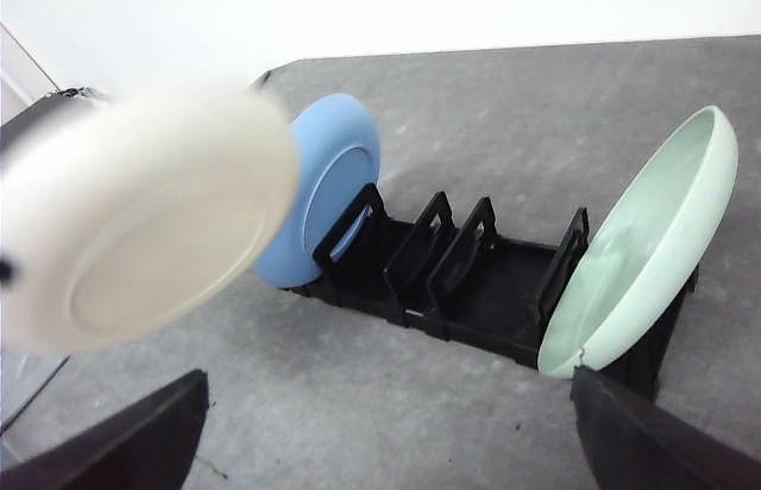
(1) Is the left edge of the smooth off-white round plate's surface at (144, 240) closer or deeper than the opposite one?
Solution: Closer.
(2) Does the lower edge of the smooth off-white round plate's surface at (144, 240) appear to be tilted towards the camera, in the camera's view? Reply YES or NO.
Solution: NO
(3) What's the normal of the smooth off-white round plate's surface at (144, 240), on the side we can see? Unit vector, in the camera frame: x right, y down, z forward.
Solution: x=0.70, y=0.61, z=-0.38
